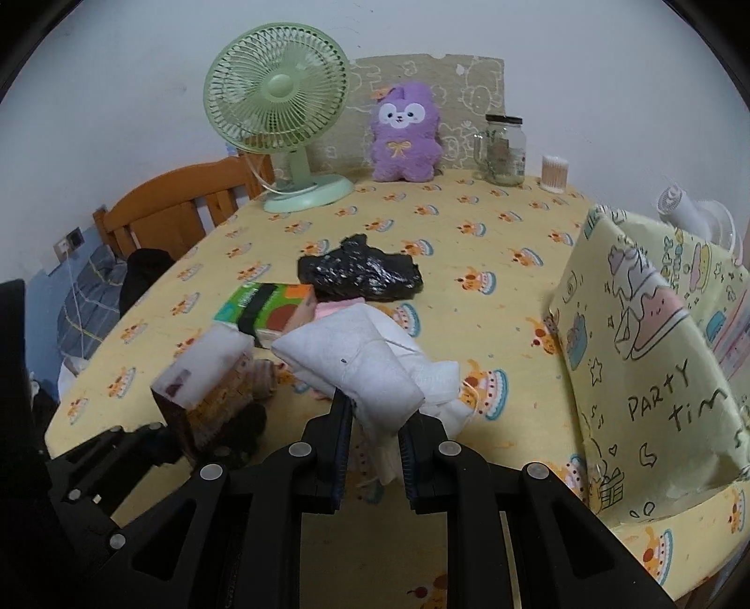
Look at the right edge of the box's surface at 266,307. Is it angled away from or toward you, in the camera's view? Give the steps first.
Normal (right, down, forward): [-0.09, -0.75, -0.66]
Result: Toward.
